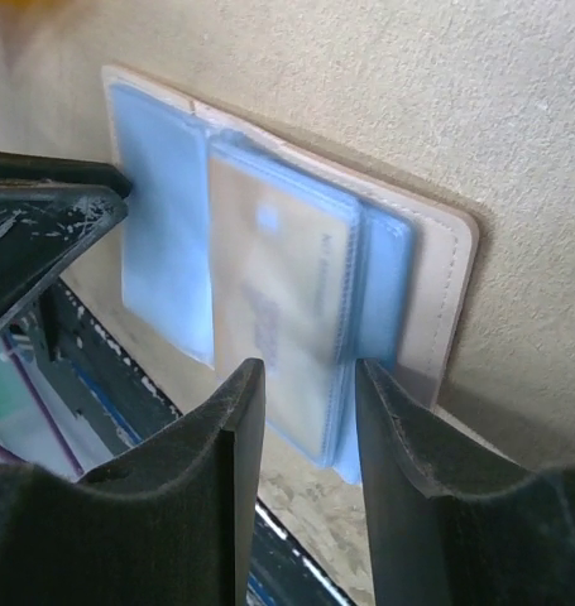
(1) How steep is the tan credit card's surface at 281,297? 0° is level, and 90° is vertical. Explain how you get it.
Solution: Normal (right, down, forward): x=-0.74, y=0.33, z=-0.58
Up: x=-0.73, y=0.35, z=-0.58
Result: 1 degree.
